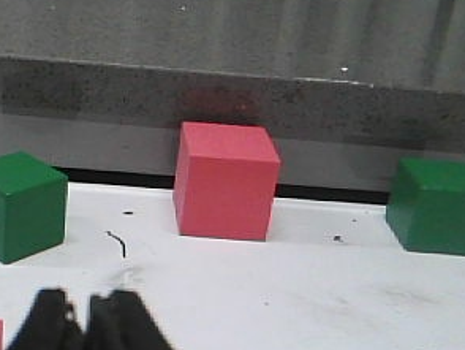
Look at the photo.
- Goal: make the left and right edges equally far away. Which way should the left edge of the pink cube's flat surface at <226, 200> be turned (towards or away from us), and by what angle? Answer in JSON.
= {"turn": "away", "degrees": 7}
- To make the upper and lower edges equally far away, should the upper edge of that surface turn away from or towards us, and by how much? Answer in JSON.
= {"turn": "away", "degrees": 28}
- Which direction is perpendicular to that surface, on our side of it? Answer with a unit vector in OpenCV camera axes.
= (0.11, 0.45, -0.89)
